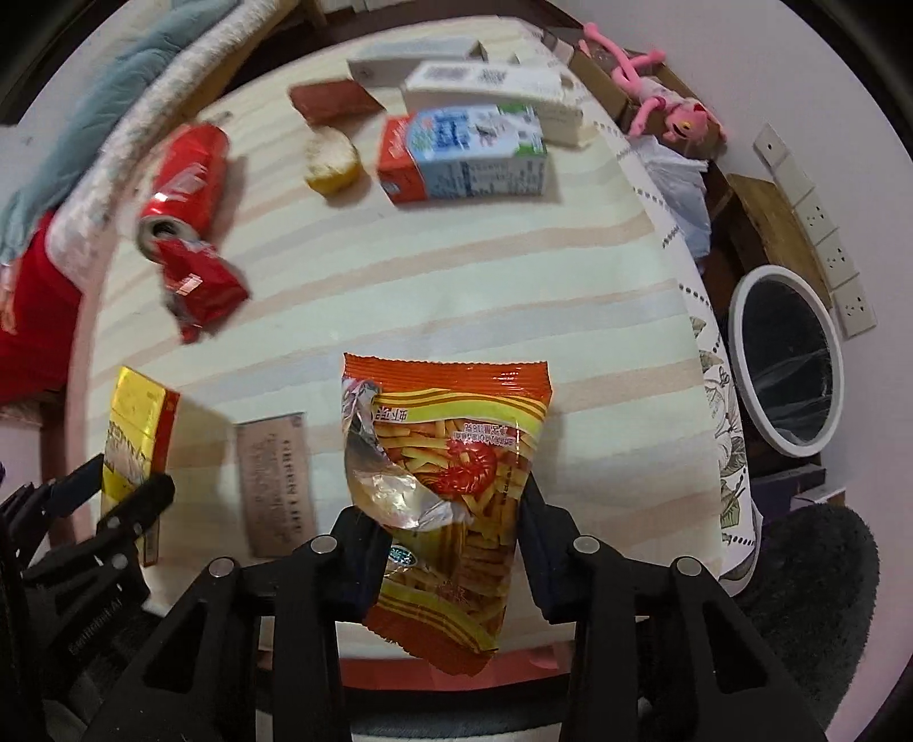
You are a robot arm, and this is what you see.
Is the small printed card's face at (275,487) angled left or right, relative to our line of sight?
Left
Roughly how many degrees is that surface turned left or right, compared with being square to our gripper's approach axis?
8° left
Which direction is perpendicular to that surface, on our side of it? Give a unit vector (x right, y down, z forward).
[-0.11, -0.23, -0.97]
